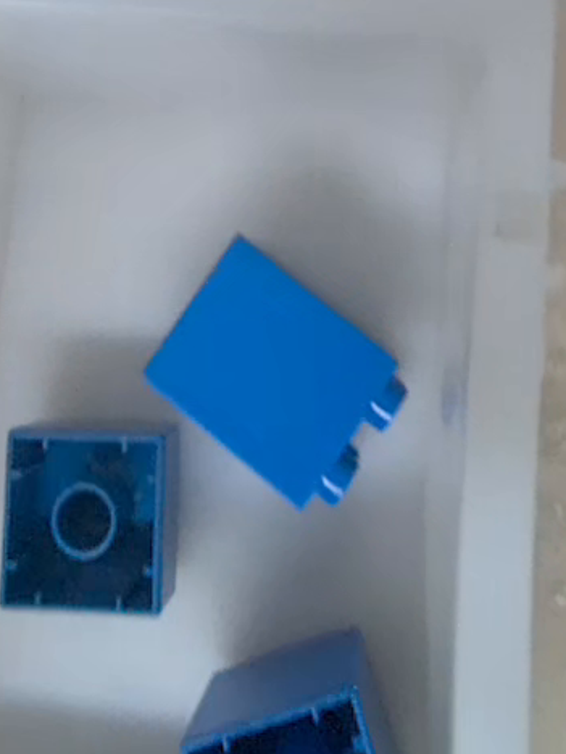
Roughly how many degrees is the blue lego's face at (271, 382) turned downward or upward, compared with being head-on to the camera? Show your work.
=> Normal (right, down, forward): [-0.08, 0.05, -1.00]
Result: 3 degrees down
